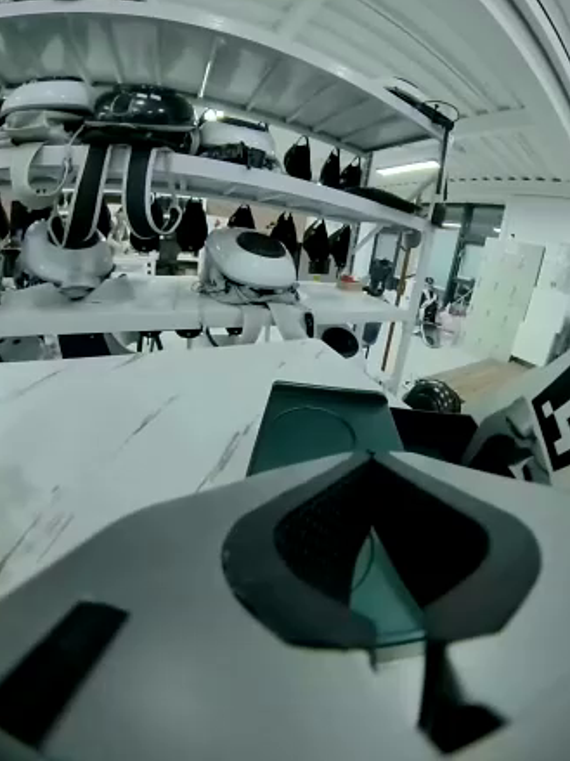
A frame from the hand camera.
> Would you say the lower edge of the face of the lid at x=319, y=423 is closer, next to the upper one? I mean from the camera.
Yes.
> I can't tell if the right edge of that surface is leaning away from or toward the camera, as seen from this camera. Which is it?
Away from the camera.
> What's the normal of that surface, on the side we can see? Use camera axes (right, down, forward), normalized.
[0.09, -0.82, -0.57]
